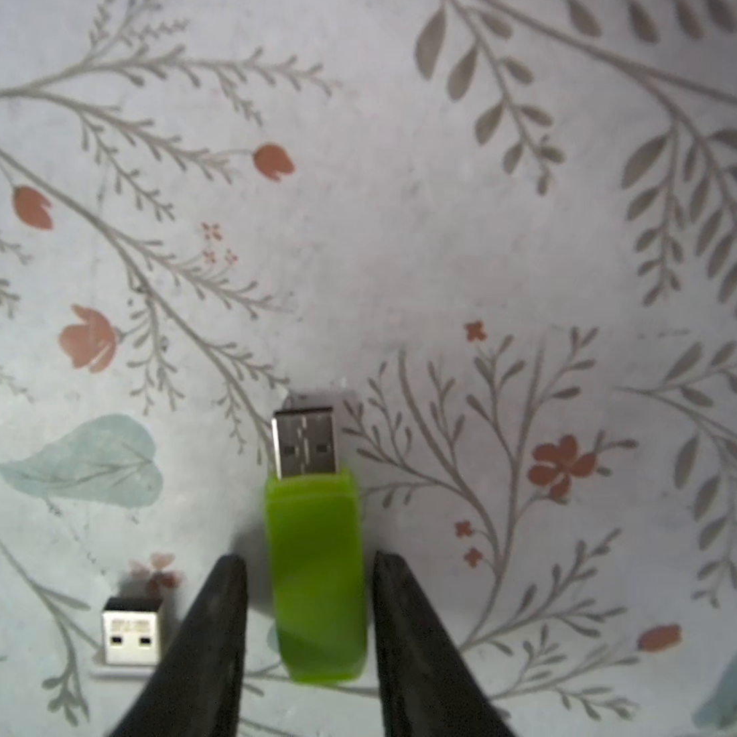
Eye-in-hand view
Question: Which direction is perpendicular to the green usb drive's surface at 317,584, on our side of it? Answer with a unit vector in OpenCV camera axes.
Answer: (0.16, 0.28, -0.94)

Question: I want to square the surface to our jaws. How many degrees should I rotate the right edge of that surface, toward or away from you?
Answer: turn it 3 degrees toward me

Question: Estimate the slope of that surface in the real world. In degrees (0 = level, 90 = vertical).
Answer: 2 degrees

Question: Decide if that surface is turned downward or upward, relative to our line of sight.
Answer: down

